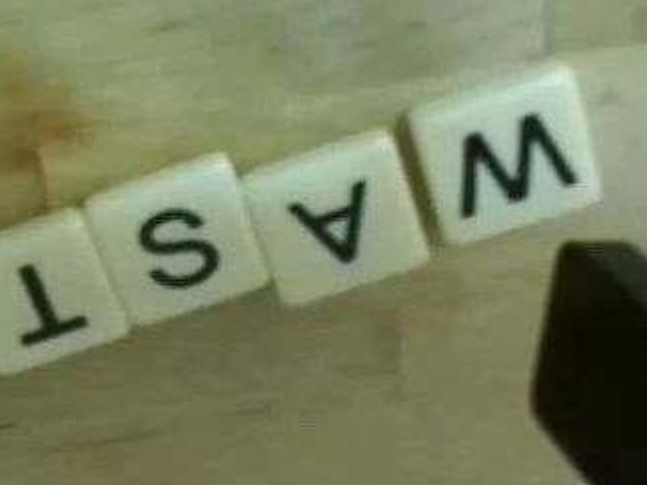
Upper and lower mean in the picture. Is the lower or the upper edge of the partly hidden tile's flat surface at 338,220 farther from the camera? Lower
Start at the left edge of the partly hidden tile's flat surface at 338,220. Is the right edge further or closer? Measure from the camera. Further
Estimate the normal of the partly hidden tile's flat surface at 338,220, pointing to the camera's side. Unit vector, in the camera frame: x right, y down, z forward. [0.22, 0.45, -0.87]
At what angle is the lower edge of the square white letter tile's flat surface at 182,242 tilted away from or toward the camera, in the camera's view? Away by 27°
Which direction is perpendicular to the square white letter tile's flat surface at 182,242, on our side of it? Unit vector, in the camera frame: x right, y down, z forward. [0.22, 0.45, -0.87]
